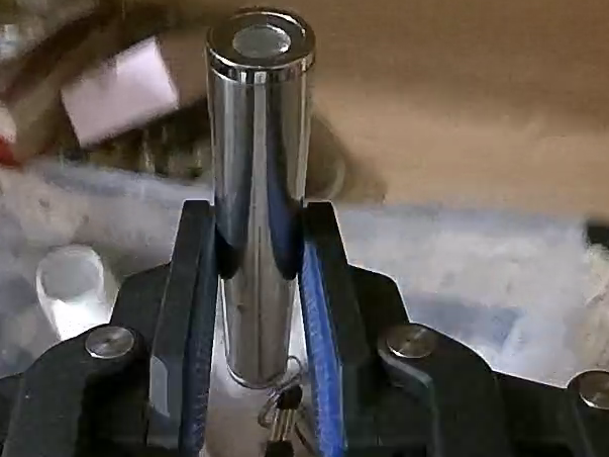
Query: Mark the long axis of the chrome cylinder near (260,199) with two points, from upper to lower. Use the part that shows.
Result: (260,8) and (259,389)
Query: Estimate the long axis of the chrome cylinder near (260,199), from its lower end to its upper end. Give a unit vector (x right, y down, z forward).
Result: [0.04, -0.76, -0.64]
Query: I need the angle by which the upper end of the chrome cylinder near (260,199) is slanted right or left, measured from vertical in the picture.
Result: 0°
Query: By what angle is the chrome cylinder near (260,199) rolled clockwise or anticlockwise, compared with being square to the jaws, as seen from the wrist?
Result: anticlockwise by 1°
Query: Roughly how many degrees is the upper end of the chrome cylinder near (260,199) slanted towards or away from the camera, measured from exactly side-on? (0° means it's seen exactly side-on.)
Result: towards by 42°
